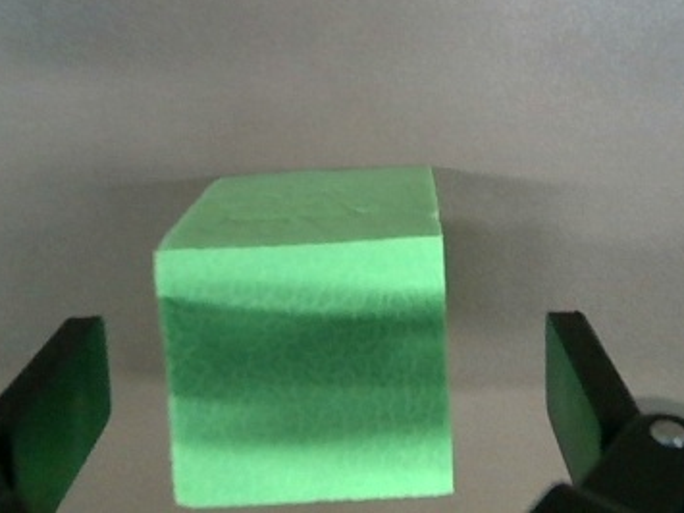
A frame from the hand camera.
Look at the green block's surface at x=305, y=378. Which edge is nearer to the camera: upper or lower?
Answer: Upper.
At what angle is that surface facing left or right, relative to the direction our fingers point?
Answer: 1 deg left.
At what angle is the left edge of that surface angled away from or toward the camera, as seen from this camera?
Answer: 7 deg away.
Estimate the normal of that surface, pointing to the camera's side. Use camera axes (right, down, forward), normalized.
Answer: x=-0.06, y=0.36, z=-0.93
